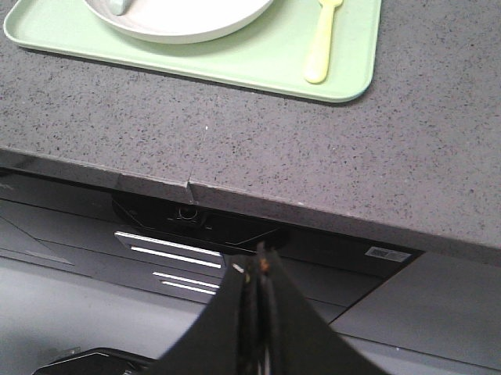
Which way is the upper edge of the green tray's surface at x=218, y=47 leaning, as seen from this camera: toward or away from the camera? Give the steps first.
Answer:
Normal (right, down, forward): x=-0.01, y=-0.44, z=-0.90
Result: away
